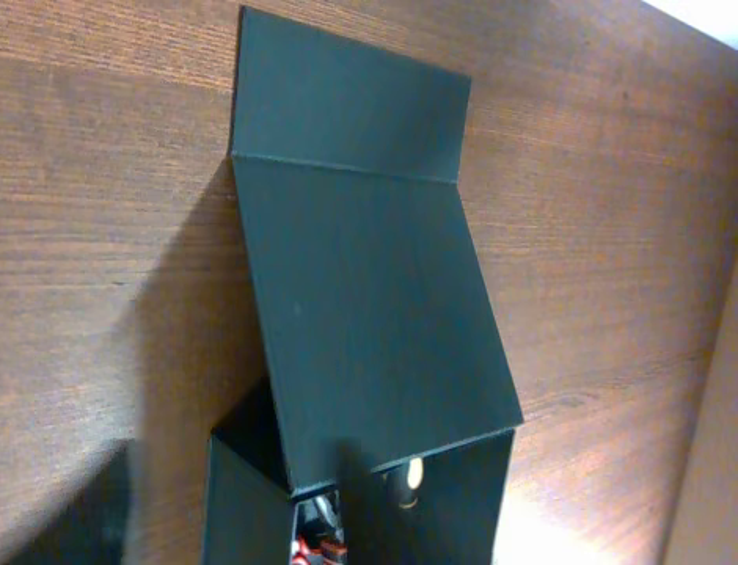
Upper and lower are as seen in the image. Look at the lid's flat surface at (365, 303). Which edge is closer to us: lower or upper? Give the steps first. Normal (right, down, forward): x=0.68, y=-0.28, z=-0.68
Result: lower
